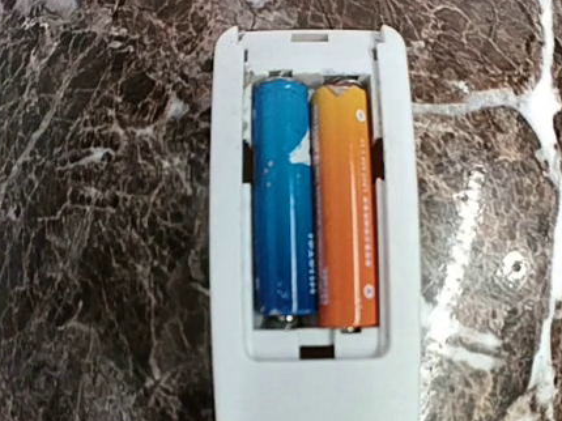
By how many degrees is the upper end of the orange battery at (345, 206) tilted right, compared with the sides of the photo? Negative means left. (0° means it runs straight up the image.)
-2
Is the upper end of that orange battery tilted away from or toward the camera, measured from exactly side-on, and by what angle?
12 degrees away
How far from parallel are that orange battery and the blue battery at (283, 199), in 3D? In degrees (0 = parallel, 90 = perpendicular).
2 degrees
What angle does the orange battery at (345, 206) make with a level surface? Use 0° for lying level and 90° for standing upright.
0 degrees
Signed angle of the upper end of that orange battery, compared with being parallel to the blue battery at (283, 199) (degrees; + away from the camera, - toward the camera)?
0
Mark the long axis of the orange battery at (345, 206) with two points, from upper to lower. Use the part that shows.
(340, 83) and (348, 328)
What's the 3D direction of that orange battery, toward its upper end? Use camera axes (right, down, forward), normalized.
[-0.02, -0.98, 0.19]
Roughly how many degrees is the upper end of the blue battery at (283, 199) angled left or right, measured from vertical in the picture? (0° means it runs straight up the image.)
3 degrees left
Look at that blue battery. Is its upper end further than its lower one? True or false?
true
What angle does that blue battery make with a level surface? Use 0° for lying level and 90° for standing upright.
0 degrees
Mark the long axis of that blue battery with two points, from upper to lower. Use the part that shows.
(278, 78) and (289, 320)
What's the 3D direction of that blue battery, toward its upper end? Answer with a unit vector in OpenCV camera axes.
[-0.05, -0.98, 0.19]
